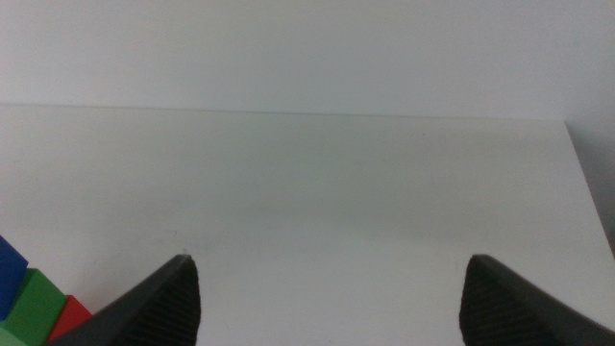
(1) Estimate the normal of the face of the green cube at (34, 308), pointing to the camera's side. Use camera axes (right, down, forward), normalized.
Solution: (0.99, -0.11, -0.05)
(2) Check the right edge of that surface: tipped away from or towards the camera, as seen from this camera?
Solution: away
